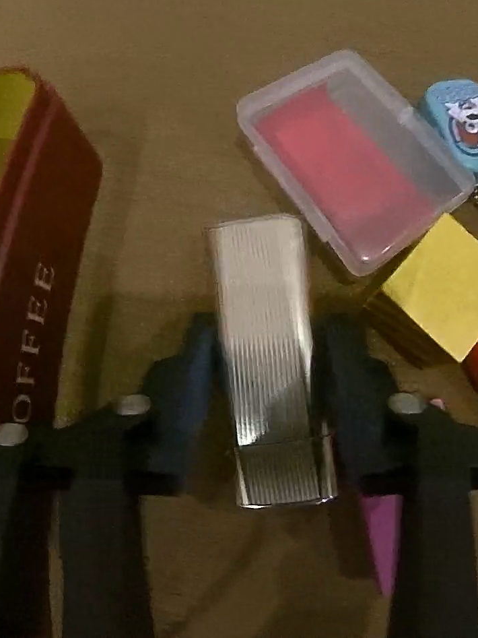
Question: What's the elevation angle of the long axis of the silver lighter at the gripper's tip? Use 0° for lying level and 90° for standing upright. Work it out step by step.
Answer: Ends: upper <251, 218>; lower <288, 508>
Axis, lower to upper (right, down, forward): x=-0.11, y=-0.99, z=0.11
Up: x=-0.11, y=-0.15, z=-0.98
Result: 3 degrees.

